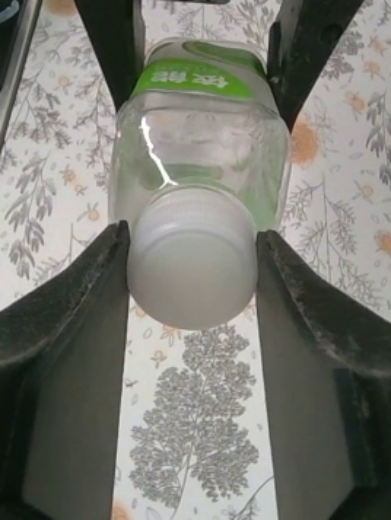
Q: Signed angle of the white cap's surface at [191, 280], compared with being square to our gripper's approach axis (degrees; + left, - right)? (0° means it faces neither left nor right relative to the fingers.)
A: -2
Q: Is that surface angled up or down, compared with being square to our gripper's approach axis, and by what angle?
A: up by 31°
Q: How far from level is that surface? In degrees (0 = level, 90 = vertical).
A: 44°
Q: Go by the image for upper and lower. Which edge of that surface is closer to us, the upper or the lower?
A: upper
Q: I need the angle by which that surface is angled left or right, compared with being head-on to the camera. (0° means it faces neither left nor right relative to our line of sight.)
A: right by 1°
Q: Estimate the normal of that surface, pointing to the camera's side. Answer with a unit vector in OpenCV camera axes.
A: x=0.02, y=0.46, z=-0.89
